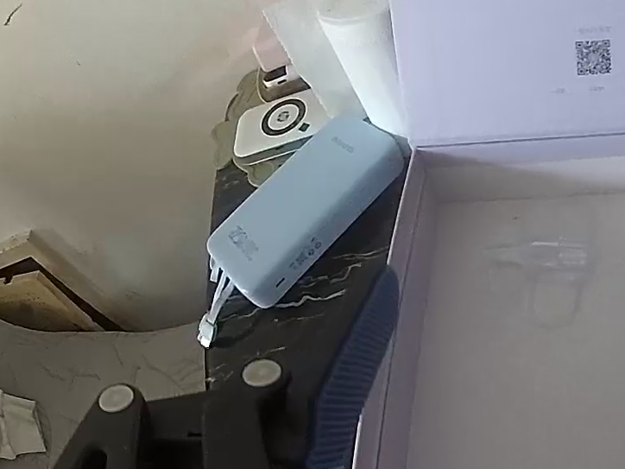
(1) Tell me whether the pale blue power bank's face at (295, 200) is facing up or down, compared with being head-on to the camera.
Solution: Up
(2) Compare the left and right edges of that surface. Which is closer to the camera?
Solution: Right
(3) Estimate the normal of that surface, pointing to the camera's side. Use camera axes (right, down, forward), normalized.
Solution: (-0.40, -0.51, -0.76)
